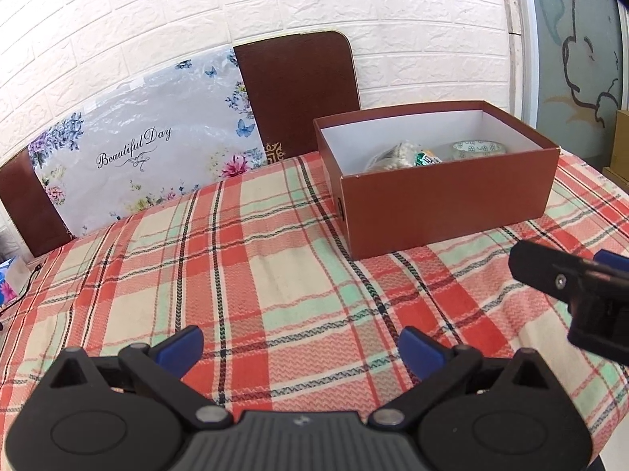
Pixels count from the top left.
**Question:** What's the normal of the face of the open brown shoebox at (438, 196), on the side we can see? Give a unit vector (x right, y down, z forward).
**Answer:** [0.14, 0.65, -0.75]

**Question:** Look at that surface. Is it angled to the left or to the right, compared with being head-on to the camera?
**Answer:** to the right

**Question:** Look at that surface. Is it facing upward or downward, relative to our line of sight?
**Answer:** downward

